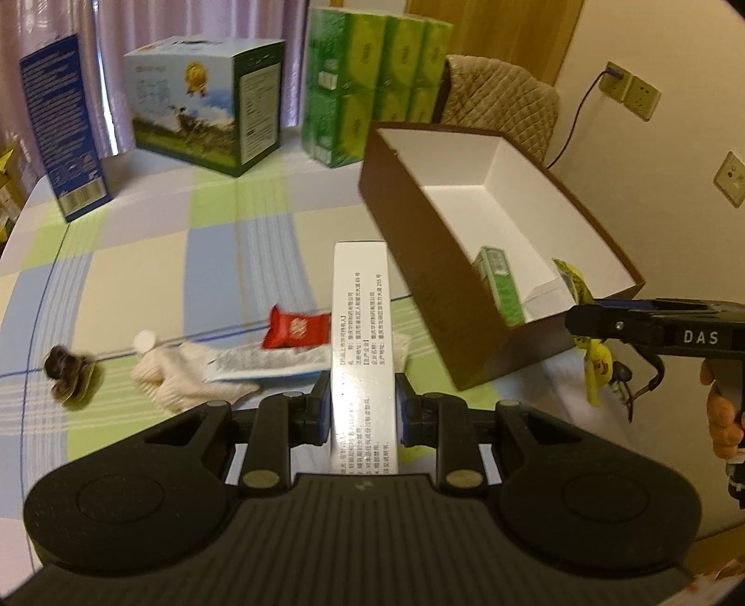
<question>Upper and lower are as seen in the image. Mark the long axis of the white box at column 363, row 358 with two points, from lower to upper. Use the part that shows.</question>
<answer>column 363, row 475 and column 362, row 241</answer>
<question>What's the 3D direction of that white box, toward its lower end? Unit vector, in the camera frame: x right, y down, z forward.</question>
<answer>(0.02, 0.90, -0.43)</answer>
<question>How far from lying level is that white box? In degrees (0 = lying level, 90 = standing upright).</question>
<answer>12 degrees</answer>
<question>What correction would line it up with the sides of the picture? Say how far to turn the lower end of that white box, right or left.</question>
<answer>0 degrees</answer>
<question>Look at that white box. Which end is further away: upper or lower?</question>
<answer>upper</answer>
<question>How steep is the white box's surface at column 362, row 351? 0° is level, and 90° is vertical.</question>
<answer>14 degrees</answer>
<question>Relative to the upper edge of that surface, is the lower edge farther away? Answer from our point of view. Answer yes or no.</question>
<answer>no</answer>
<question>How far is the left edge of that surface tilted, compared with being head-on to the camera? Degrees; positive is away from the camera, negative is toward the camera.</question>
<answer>0</answer>
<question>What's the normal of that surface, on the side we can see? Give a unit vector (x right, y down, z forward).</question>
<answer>(0.03, -0.43, -0.90)</answer>
